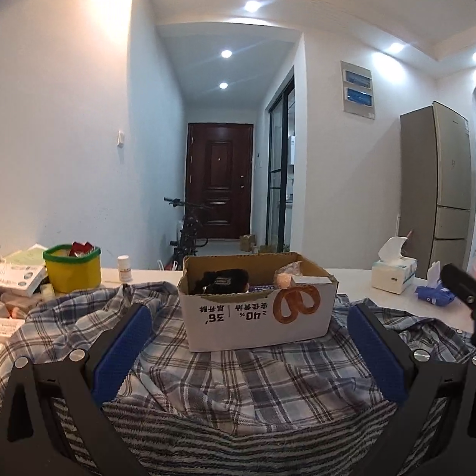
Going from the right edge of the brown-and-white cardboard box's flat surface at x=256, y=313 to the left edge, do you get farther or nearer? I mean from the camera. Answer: Nearer
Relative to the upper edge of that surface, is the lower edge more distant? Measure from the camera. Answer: Yes
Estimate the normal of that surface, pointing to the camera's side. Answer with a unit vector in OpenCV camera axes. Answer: x=0.15, y=0.22, z=-0.96
